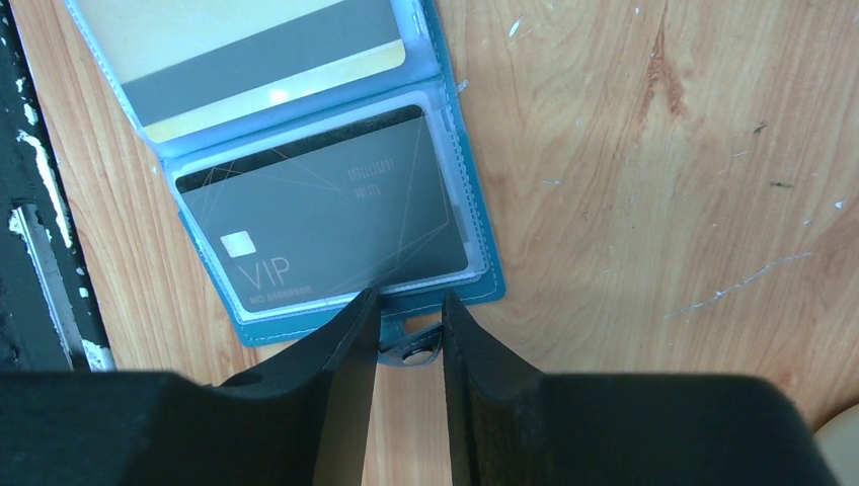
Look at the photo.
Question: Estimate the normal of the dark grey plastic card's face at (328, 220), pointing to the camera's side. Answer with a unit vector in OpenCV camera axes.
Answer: (-0.11, 0.40, -0.91)

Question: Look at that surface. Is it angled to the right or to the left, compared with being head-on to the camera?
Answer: left

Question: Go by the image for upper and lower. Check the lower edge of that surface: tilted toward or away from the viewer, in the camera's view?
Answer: away

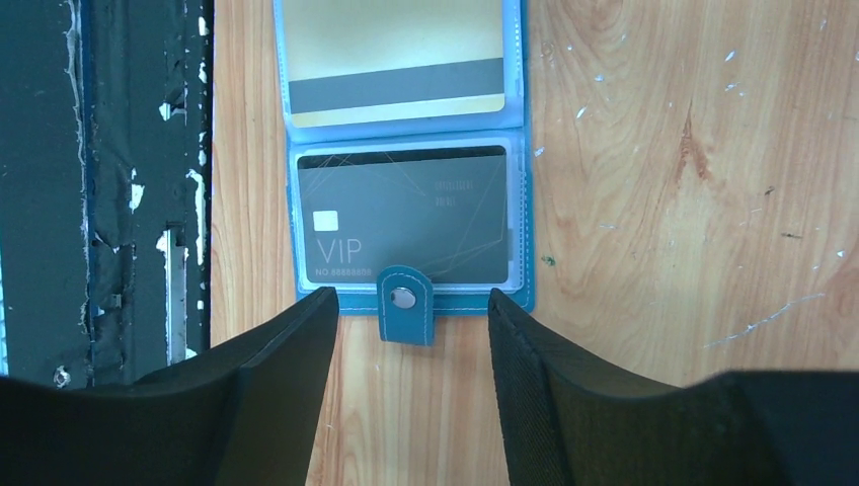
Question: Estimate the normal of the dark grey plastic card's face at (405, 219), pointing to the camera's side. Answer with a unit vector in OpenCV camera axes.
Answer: (-0.17, 0.16, -0.97)

